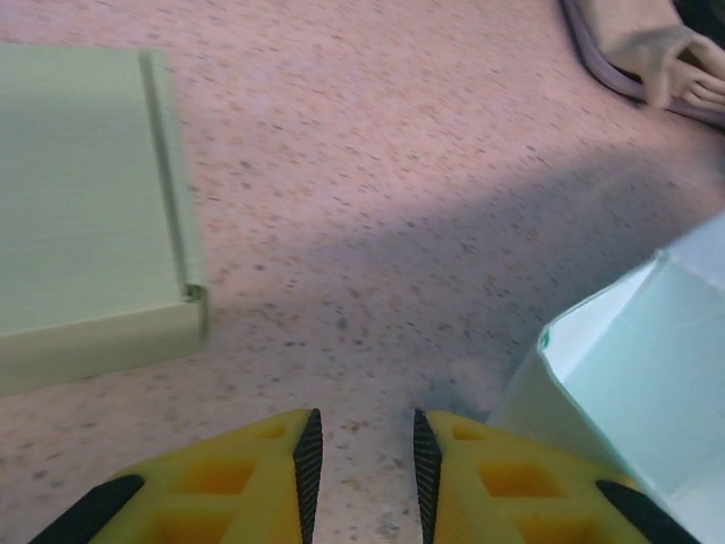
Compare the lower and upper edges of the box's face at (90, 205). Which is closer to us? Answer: Lower
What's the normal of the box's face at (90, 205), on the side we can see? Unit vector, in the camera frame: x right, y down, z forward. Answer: x=0.29, y=-0.47, z=-0.84
